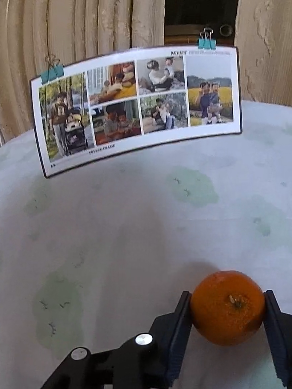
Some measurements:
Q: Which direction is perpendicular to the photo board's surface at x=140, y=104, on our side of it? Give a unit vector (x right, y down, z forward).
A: [0.12, 0.30, -0.94]
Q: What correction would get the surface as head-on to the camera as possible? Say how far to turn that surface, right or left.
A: Turn it 5° left
